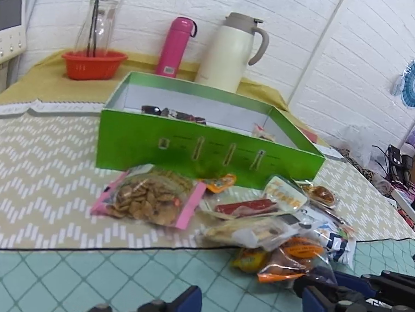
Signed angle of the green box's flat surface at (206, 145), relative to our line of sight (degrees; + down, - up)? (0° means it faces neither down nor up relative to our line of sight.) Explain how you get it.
Normal (right, down, forward): x=0.13, y=0.50, z=-0.85
Result: 28

